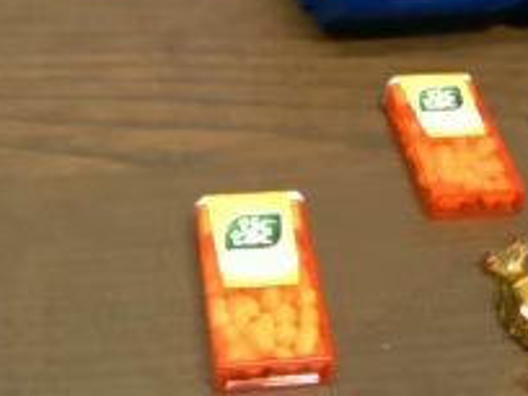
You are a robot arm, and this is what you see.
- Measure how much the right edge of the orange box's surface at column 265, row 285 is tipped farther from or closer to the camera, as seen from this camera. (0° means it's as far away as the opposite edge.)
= Farther from the camera by 4°.
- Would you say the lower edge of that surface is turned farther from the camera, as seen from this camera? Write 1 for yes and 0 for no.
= 0
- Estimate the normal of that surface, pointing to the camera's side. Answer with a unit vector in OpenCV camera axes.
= (0.06, -0.59, -0.80)
